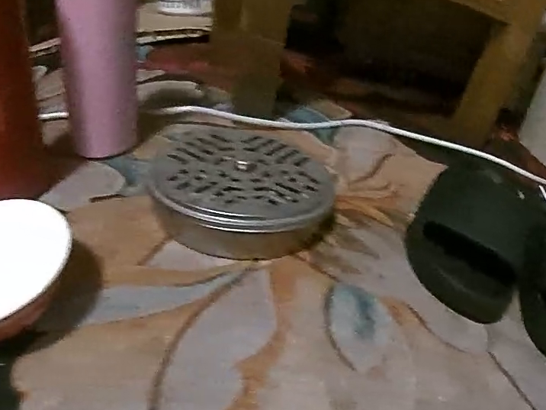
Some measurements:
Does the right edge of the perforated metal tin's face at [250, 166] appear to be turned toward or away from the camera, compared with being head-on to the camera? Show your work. Normal (right, down, forward): x=0.16, y=-0.80, z=-0.57
Result: away
